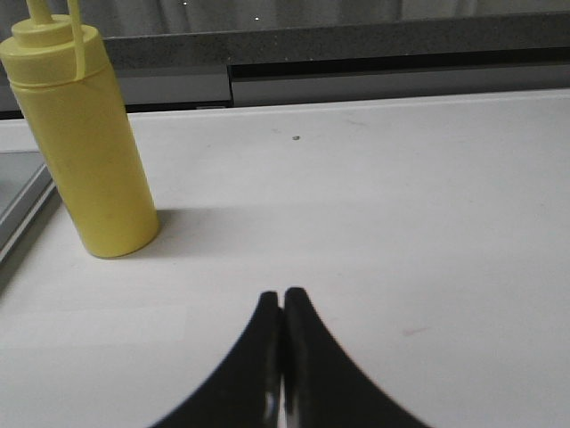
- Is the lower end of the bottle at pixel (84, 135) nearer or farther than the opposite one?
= farther
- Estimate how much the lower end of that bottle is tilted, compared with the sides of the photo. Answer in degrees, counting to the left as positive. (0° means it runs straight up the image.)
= -22
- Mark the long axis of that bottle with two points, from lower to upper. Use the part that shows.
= (130, 252) and (30, 0)
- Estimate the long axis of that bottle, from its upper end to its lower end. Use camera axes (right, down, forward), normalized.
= [0.08, 0.78, 0.62]
